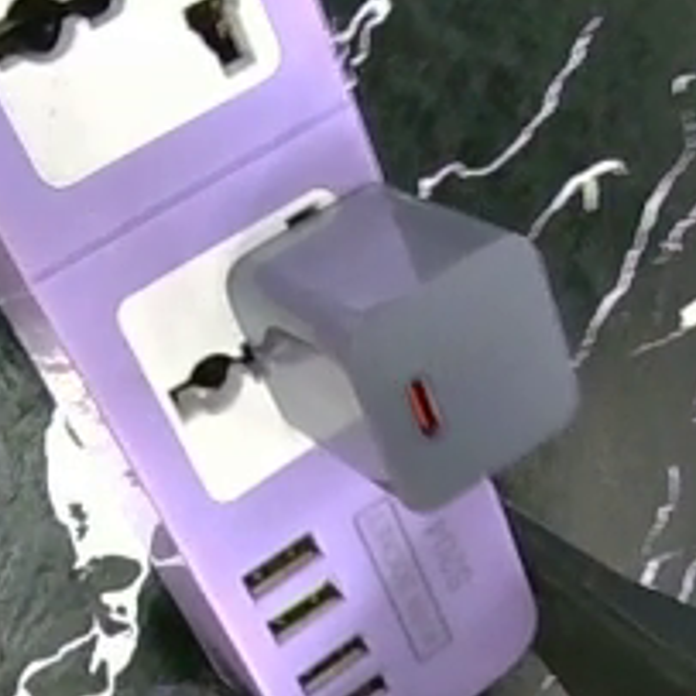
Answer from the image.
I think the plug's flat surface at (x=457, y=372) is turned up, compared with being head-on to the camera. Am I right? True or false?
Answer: false
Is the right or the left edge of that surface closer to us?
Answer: the left edge
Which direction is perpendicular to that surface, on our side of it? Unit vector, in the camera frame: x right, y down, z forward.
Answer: (0.41, 0.28, -0.87)
